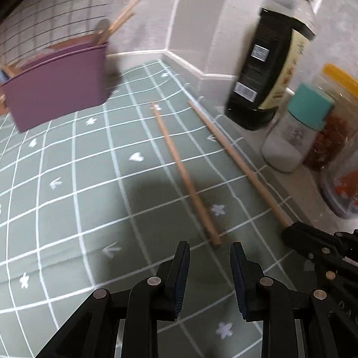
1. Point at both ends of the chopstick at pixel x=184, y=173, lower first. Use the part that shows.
x=218, y=245 and x=151, y=102
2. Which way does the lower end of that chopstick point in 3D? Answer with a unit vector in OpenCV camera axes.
(0.33, 0.74, -0.58)
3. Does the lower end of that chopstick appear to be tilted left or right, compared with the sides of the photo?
right
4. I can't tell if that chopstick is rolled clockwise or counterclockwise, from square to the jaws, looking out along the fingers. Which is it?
counterclockwise
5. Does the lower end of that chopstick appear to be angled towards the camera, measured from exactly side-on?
yes
